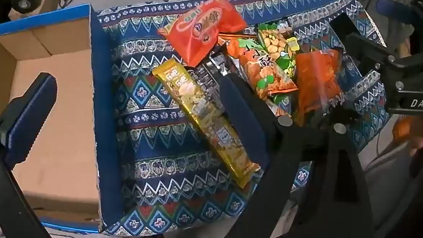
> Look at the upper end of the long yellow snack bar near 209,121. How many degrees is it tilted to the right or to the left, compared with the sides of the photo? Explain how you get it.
Ends: upper 163,61; lower 254,179
Result: 38 degrees left
